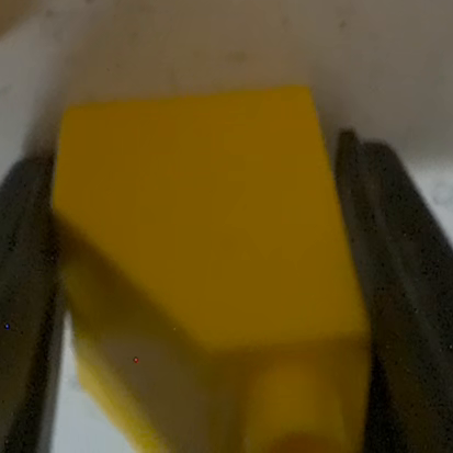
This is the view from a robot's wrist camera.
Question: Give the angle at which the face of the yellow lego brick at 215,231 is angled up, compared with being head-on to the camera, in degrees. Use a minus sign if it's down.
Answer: 34

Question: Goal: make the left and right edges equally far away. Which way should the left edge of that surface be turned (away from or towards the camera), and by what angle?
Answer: 0 degrees

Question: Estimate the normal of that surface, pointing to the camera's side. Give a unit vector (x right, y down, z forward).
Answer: (0.00, -0.56, -0.83)

